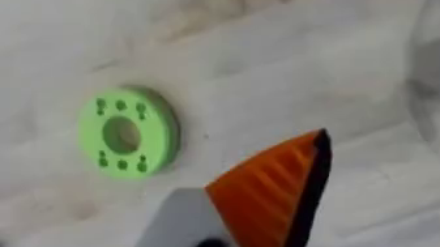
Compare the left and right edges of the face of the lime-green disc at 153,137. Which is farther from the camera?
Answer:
the left edge
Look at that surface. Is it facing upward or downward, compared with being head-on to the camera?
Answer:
downward
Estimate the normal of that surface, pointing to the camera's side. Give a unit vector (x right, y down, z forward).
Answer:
(-0.47, 0.19, -0.86)
